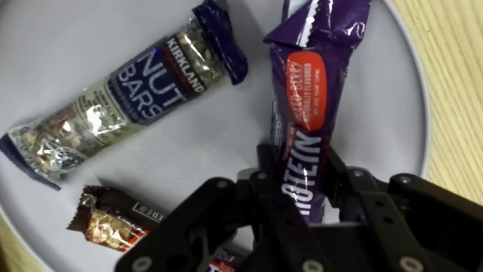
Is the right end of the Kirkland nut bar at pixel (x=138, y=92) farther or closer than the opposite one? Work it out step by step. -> Ends: right (x=235, y=28); left (x=20, y=169)
Axis, left to right (right, down, forward): x=0.85, y=-0.49, z=-0.17
Result: closer
